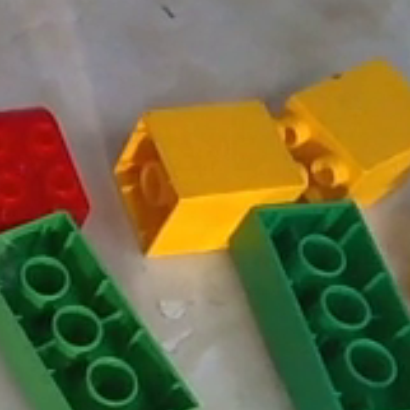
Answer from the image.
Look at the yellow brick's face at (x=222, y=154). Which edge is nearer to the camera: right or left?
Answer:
left
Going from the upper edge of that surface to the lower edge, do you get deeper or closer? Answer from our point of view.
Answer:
closer
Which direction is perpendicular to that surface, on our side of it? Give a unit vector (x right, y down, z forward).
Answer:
x=0.33, y=-0.54, z=-0.77
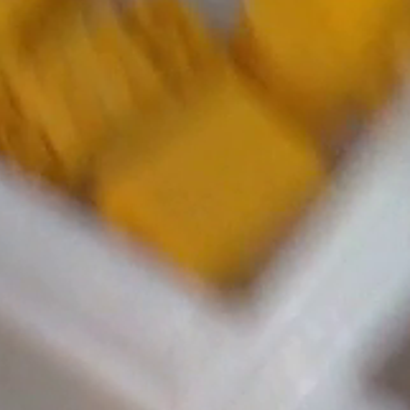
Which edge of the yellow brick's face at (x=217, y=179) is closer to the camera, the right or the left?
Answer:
left
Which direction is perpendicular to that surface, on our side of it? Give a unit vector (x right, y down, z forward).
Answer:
x=0.19, y=-0.47, z=-0.86
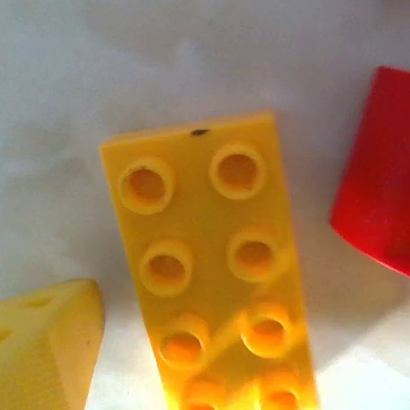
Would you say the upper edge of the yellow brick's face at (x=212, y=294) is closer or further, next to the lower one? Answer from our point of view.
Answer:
closer
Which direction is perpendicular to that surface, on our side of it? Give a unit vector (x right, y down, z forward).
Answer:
x=-0.06, y=0.34, z=-0.94
